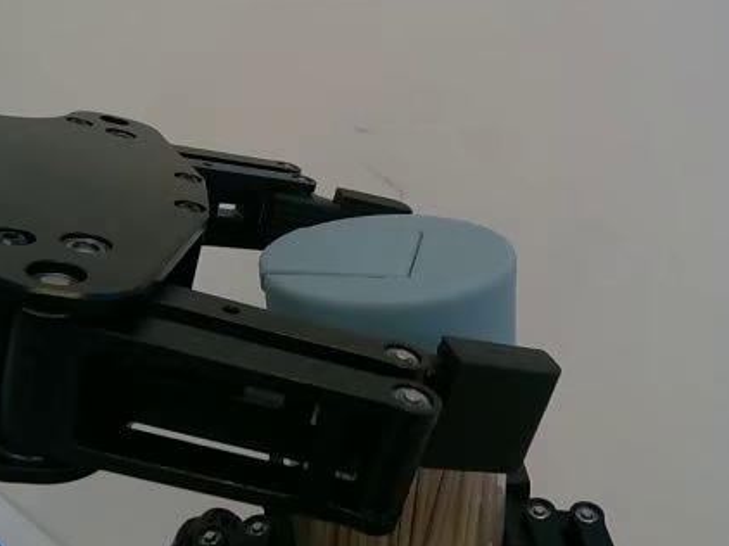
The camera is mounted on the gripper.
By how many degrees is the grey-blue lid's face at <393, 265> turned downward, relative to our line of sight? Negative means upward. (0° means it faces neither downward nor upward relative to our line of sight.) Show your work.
Normal (right, down, forward): x=-0.03, y=-0.90, z=-0.43
Result: -65
